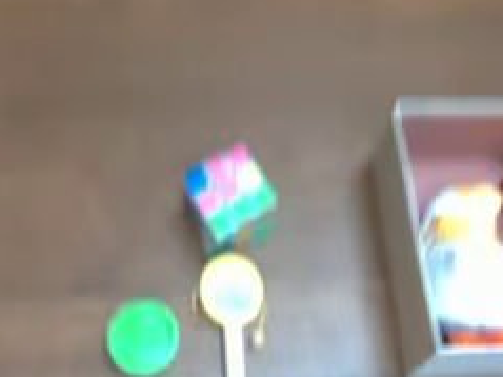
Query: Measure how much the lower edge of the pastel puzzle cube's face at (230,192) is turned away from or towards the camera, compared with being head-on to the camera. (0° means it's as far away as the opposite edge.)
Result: 25 degrees towards
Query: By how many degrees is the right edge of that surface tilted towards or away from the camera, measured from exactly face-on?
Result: 2 degrees away
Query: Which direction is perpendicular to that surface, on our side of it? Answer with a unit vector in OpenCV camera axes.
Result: [0.05, -0.43, -0.90]
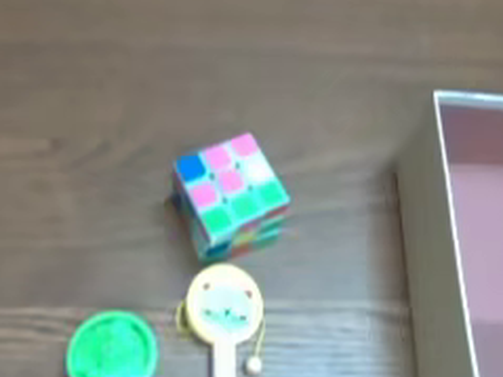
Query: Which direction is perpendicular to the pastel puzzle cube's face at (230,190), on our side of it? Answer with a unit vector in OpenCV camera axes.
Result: [0.11, -0.43, -0.90]
